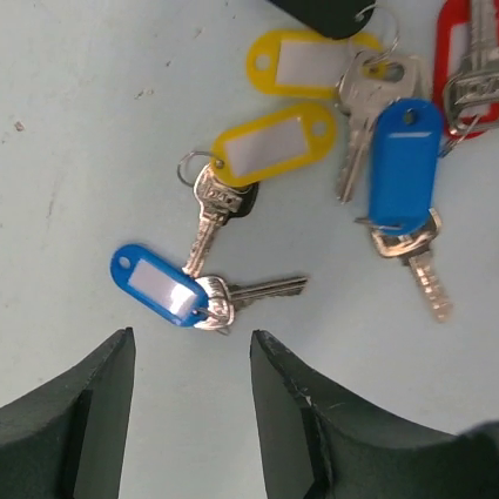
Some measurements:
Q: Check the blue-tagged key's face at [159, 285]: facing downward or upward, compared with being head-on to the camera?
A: down
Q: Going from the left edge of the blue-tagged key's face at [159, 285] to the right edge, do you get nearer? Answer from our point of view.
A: yes
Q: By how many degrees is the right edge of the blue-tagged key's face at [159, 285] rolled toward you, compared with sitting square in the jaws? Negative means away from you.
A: 11
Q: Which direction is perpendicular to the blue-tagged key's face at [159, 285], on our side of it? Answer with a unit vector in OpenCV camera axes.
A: x=-0.08, y=0.18, z=-0.98
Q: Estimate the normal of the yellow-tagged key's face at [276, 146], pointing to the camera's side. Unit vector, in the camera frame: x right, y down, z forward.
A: x=-0.06, y=0.20, z=-0.98
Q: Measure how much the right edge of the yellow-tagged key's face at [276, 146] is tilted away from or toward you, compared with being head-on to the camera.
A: 0°
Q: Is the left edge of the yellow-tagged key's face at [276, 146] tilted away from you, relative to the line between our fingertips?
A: yes
